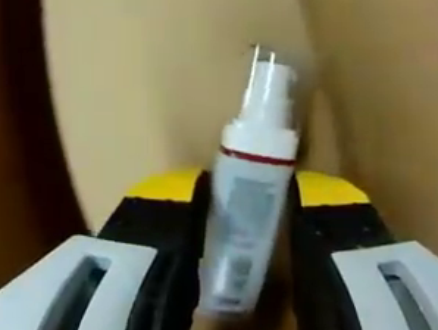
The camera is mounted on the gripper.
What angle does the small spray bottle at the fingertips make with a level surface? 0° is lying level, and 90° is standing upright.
3 degrees
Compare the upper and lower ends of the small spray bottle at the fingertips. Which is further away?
lower
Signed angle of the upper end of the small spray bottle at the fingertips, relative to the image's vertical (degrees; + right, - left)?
12
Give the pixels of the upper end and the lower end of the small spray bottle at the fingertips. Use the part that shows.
[279, 51] and [221, 319]
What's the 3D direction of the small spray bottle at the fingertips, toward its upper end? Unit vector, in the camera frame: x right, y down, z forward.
x=0.20, y=-0.97, z=-0.16
